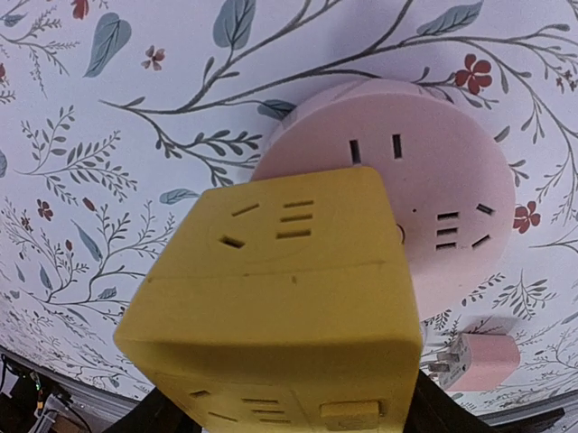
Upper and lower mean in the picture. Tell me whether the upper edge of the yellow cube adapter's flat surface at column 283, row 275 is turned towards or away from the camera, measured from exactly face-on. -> away from the camera
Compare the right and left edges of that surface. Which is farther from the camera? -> the left edge
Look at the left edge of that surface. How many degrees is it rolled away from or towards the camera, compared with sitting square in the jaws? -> 10 degrees away from the camera
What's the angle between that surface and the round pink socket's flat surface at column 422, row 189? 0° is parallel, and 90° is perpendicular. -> 85 degrees
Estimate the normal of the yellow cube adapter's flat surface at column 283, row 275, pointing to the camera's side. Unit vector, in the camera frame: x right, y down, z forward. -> x=-0.19, y=-0.81, z=-0.55
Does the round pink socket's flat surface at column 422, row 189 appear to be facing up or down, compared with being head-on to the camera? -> down
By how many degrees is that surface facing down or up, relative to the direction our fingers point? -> 6 degrees down
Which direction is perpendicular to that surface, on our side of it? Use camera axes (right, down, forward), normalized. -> x=-0.12, y=0.51, z=-0.85
